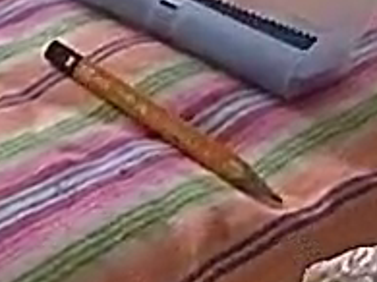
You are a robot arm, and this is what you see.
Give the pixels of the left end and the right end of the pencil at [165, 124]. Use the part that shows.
[44, 48] and [284, 203]

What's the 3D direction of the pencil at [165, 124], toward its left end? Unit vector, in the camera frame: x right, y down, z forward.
x=-0.70, y=-0.44, z=0.56

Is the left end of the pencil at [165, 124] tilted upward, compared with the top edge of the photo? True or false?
true

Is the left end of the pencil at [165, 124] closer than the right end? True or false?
false

